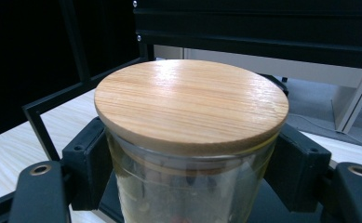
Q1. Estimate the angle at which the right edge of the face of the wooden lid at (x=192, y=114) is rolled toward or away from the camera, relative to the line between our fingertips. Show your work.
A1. Normal (right, down, forward): x=0.04, y=-0.82, z=-0.57
Line between the fingertips: x=1.00, y=0.01, z=0.08
Result: 0°.

